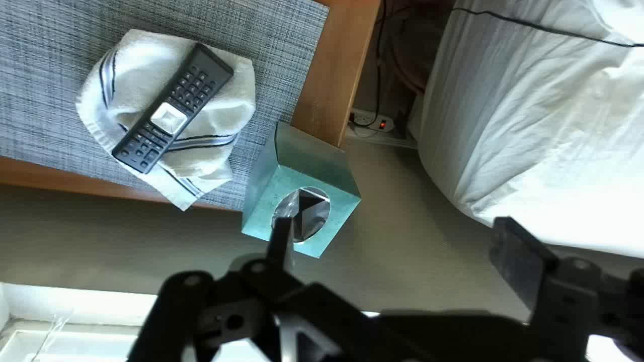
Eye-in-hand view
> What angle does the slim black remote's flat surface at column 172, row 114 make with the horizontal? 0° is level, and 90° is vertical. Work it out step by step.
Normal (right, down, forward): (0.16, 0.55, -0.82)
Up: (0.08, 0.54, -0.84)
Result: 5 degrees.
